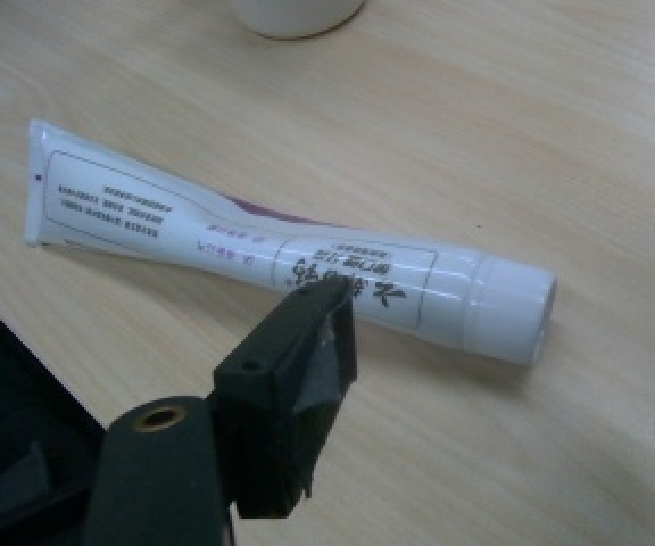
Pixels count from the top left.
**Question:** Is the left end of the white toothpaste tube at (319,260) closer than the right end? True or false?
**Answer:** false

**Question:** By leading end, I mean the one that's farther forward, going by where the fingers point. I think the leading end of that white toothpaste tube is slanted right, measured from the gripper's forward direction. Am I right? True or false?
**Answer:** false

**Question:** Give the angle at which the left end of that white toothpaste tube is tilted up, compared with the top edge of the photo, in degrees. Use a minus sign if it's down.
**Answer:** 15

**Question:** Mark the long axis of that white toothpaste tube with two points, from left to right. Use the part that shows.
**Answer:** (12,177) and (547,321)

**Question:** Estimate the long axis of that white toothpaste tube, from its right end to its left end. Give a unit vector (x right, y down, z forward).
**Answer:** x=-0.84, y=-0.24, z=0.48

